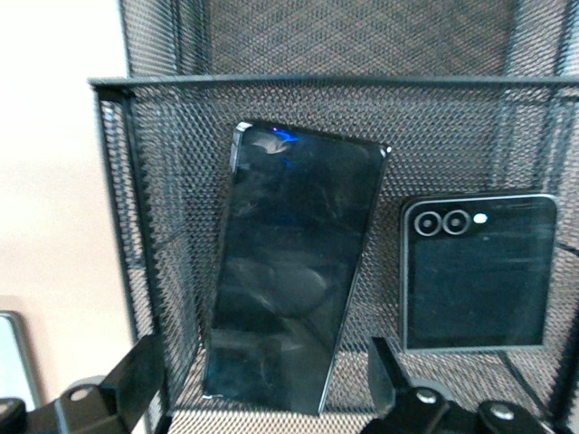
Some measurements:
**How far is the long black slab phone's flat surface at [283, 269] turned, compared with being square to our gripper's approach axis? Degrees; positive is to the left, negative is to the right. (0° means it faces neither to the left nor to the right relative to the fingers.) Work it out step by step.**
Normal (right, down, forward): (-0.04, 0.29, -0.96)
Fingers: (0.00, -0.11, 0.99)
Result: 3

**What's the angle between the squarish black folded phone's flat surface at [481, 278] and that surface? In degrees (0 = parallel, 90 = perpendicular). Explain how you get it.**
Normal (right, down, forward): (-0.07, 0.25, -0.97)
Other normal: (-0.04, 0.29, -0.96)
Result: 3 degrees

